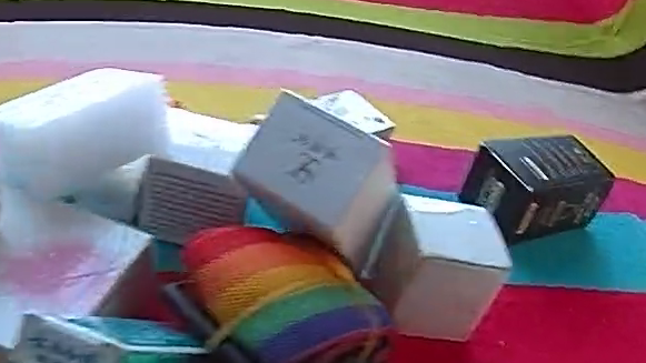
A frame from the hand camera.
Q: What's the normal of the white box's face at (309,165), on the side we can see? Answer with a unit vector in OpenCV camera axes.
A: x=-0.11, y=-0.31, z=-0.94
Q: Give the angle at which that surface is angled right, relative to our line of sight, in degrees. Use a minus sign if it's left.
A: -8
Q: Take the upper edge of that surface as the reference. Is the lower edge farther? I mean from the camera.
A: No
